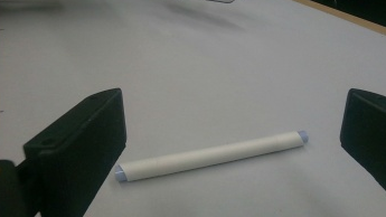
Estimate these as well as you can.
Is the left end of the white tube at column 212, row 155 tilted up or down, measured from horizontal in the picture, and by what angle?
down by 11 degrees
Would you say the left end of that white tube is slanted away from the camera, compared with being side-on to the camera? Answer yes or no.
no
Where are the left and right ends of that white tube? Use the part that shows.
column 115, row 174 and column 307, row 137
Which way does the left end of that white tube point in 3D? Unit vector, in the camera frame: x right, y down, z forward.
x=-0.98, y=0.14, z=-0.16
